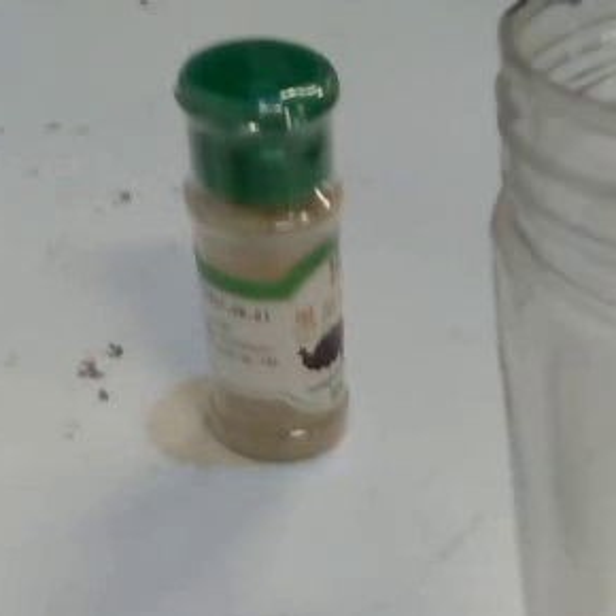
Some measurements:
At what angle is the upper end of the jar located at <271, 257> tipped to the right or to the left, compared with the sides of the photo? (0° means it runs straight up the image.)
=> To the left by 4 degrees.
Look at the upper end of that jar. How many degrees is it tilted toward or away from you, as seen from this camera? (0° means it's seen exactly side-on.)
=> Toward me by 33 degrees.
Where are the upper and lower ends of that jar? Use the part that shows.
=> <256, 41> and <284, 459>
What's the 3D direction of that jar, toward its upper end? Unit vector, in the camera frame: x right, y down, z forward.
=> x=-0.02, y=-0.83, z=-0.56
